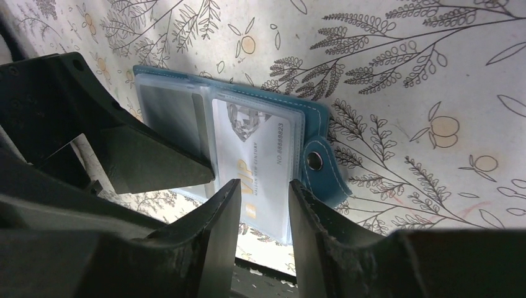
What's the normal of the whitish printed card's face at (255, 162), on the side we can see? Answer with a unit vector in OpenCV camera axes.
x=-0.54, y=0.41, z=-0.73

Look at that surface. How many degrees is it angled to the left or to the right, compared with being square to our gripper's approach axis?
Left by 34 deg.

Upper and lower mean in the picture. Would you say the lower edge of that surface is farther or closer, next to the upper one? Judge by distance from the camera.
Farther.

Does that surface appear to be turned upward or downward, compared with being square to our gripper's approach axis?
Up.

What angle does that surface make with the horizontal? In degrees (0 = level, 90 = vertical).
3 deg.

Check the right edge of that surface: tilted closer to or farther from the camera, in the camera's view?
Closer.

